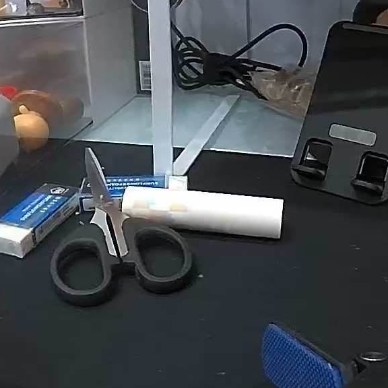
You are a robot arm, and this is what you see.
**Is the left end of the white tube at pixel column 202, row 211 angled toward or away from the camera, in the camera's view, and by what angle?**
8° away from the camera

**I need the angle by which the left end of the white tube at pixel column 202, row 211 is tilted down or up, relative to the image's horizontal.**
8° up

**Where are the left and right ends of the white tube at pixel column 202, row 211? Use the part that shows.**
column 122, row 200 and column 282, row 223

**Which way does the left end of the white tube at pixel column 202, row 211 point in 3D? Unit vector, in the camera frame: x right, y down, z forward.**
(-0.98, -0.13, 0.16)

